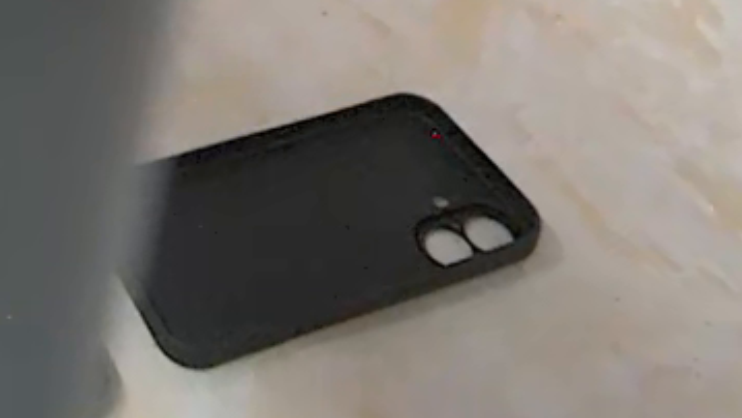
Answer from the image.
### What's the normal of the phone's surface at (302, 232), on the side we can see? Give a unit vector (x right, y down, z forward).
(0.26, -0.65, -0.72)

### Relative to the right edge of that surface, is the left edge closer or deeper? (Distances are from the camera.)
Closer.

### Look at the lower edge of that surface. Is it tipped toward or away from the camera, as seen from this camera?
Toward.

